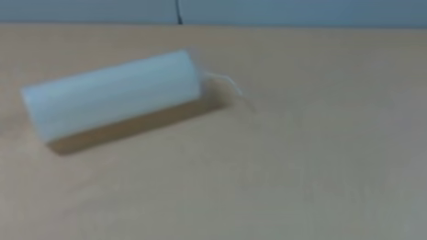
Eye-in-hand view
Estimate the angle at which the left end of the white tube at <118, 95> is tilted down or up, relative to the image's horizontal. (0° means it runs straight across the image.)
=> Down by 16 deg.
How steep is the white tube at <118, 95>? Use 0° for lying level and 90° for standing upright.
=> 2 deg.
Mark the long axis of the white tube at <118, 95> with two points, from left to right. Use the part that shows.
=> <31, 119> and <198, 72>
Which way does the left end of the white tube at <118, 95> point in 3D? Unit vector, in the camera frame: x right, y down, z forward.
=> [-0.92, 0.30, -0.25]
